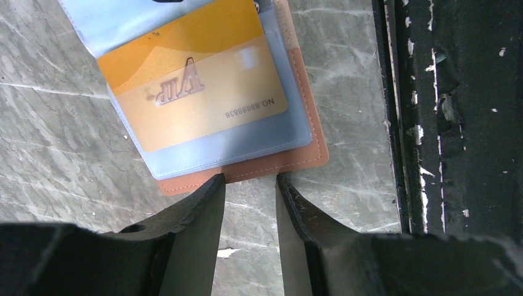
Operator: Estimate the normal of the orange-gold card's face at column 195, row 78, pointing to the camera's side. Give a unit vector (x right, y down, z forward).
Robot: [-0.18, 0.40, -0.90]
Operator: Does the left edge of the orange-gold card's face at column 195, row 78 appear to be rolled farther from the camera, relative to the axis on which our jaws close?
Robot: Yes
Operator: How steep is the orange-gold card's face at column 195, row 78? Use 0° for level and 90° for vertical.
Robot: 2 degrees
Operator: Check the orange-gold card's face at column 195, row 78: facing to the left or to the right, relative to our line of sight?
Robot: To the left
